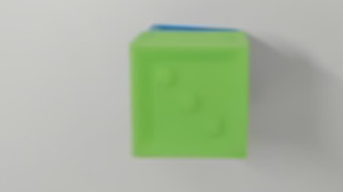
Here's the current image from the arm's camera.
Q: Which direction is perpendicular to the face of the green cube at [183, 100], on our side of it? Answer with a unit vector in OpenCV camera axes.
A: [0.02, 0.14, -0.99]
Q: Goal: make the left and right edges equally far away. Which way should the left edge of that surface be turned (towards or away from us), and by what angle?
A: turn it away from us by 2°
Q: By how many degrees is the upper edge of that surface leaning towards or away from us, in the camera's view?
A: towards us by 8°
